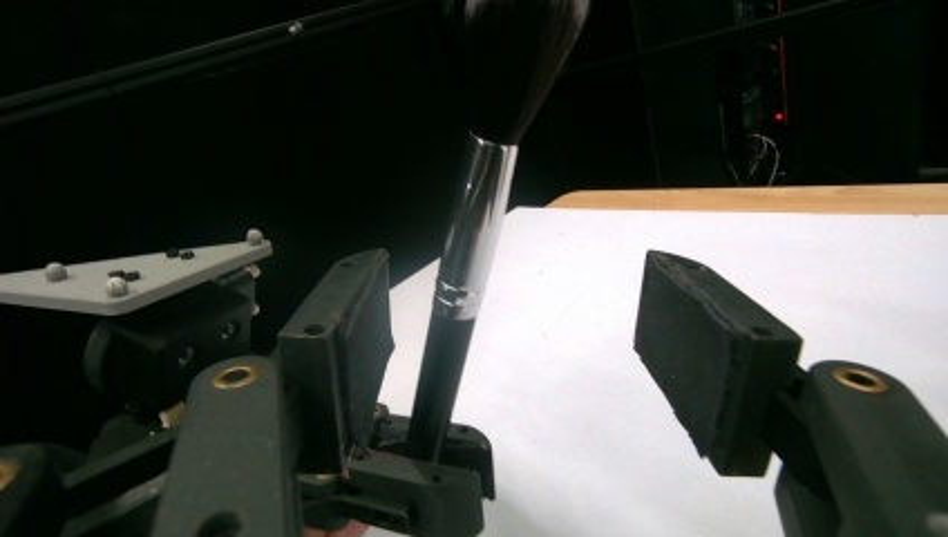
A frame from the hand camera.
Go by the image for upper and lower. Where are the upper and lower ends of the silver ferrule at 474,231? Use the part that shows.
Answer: 496,141 and 453,318
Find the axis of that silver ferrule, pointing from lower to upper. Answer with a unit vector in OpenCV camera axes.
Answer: (0.23, -0.91, -0.35)
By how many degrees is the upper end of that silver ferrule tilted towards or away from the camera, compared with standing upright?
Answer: towards by 1°
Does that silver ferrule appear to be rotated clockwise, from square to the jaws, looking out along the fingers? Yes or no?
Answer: yes
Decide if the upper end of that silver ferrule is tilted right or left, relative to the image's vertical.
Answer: right
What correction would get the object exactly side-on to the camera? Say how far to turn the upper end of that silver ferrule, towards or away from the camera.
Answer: turn it away from the camera by 17°
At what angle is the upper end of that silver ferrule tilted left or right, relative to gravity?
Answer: right by 33°
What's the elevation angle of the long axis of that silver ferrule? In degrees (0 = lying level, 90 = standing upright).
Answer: 57°
